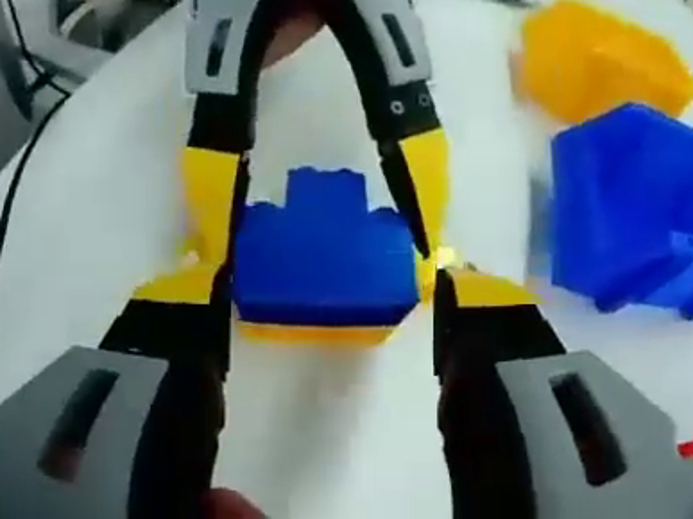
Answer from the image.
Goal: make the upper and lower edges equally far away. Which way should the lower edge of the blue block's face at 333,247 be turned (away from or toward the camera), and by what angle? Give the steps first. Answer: Normal (right, down, forward): (0.07, -0.44, -0.90)
Result: Turn it 28 degrees away from the camera.
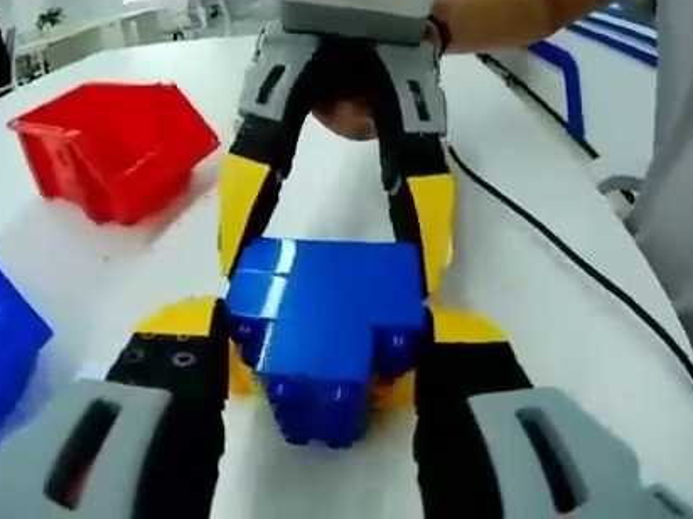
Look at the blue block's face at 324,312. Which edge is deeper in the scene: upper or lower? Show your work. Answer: Normal (right, down, forward): (-0.01, -0.69, -0.73)
Result: The upper edge.
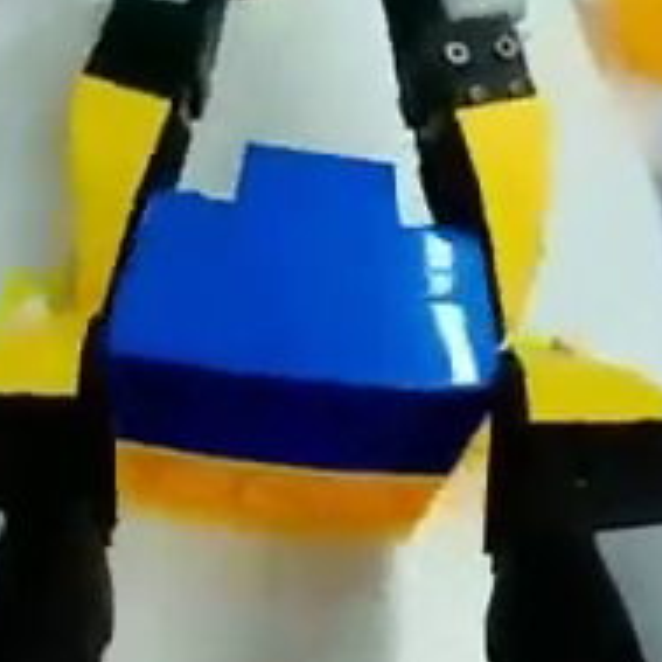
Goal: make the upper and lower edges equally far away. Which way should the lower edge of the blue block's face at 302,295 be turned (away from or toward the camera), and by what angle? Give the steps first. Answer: Normal (right, down, forward): (0.15, -0.61, -0.78)
Result: Turn it 40 degrees away from the camera.
